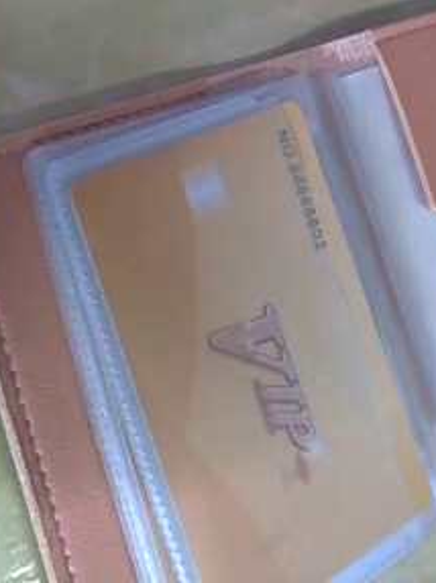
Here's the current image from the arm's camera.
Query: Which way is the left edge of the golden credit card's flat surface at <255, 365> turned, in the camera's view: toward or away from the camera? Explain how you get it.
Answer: Normal (right, down, forward): (0.52, 0.07, -0.85)
Result: Toward the camera
